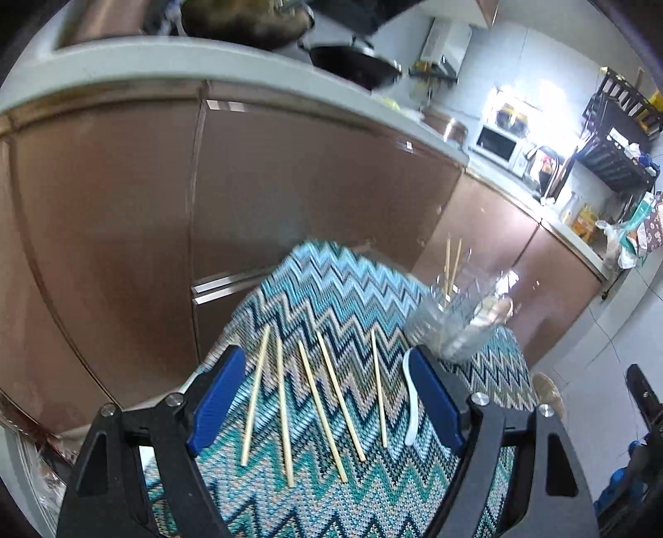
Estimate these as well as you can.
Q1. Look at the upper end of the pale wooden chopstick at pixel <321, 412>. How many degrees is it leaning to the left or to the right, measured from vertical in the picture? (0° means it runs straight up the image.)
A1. 18 deg left

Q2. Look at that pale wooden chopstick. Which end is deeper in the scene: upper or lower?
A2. Upper

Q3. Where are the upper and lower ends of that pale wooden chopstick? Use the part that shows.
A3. <299, 341> and <345, 482>

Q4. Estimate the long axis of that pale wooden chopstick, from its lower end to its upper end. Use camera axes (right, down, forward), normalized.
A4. (-0.30, -0.62, 0.72)

